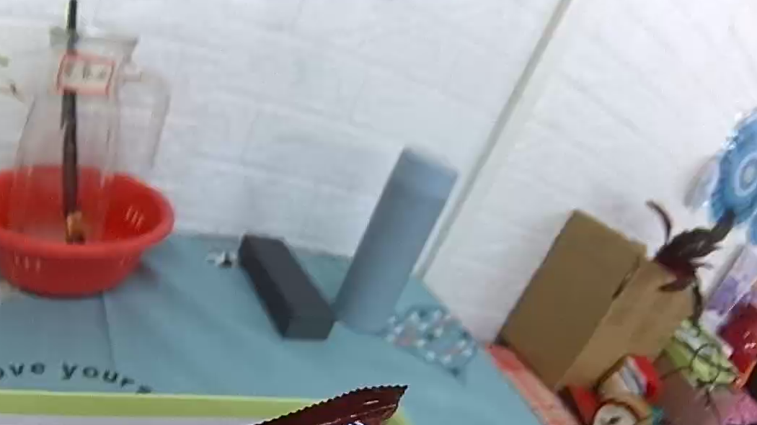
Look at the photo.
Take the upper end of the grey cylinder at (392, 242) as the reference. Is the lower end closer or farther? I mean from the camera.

farther

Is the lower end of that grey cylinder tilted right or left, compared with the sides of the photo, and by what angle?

left by 25 degrees

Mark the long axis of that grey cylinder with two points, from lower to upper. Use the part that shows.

(353, 328) and (432, 157)

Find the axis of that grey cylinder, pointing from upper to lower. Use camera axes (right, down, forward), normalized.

(-0.38, 0.89, 0.26)

